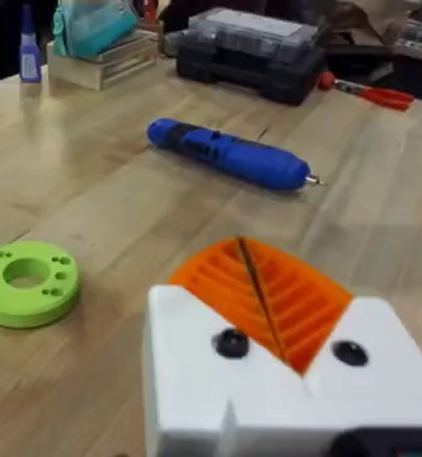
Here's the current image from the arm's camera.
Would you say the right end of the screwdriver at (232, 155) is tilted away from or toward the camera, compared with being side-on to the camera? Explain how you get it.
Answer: Ends: right (322, 185); left (148, 127)
Axis, left to right (right, down, forward): (0.88, 0.38, -0.29)
Result: Toward.
